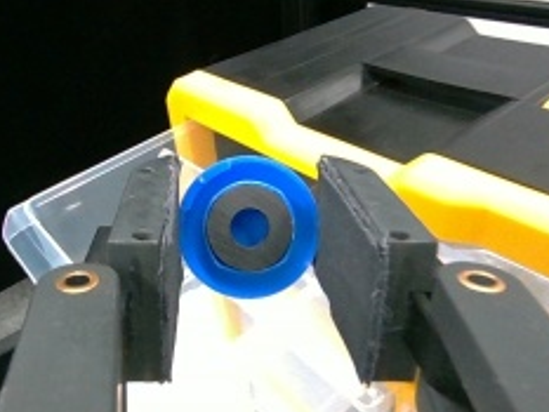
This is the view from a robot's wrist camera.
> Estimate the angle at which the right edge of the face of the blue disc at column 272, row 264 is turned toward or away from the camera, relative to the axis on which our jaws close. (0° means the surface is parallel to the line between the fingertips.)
toward by 5 degrees
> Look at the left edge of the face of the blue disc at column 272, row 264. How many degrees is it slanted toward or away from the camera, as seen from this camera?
toward by 3 degrees
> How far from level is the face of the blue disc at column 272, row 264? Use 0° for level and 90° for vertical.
57 degrees
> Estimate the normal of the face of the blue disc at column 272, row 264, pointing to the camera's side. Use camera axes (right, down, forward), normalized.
[0.05, 0.00, -1.00]
